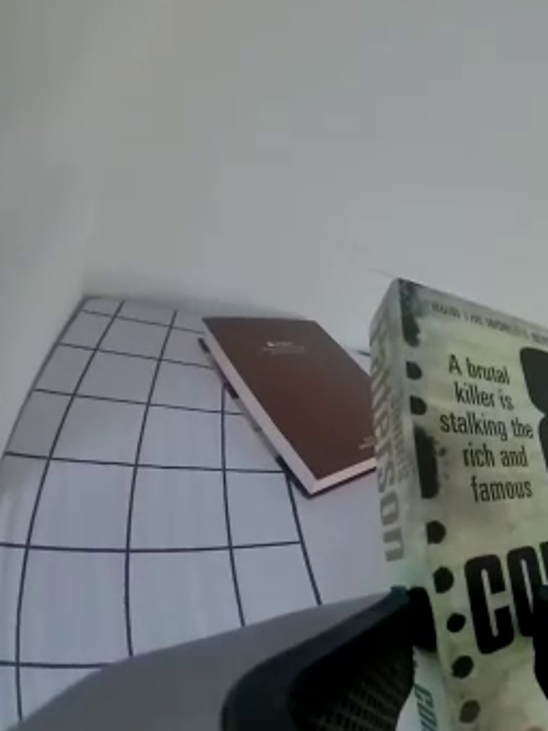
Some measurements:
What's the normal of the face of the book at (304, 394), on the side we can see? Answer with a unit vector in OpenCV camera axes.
x=0.24, y=-0.81, z=-0.53
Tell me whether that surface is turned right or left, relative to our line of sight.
Right
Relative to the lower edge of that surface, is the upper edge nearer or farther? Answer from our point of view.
Farther
